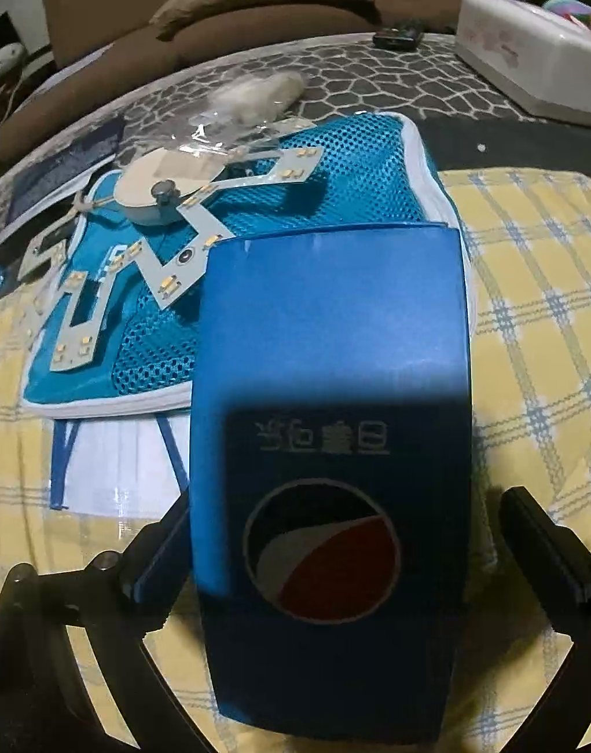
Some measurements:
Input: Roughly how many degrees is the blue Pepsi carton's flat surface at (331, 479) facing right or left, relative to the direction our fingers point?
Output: 7° left.
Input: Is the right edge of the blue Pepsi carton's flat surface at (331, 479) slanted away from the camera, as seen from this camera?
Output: No.
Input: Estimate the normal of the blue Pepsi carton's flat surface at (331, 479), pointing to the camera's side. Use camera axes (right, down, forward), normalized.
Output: (-0.27, -0.21, -0.94)
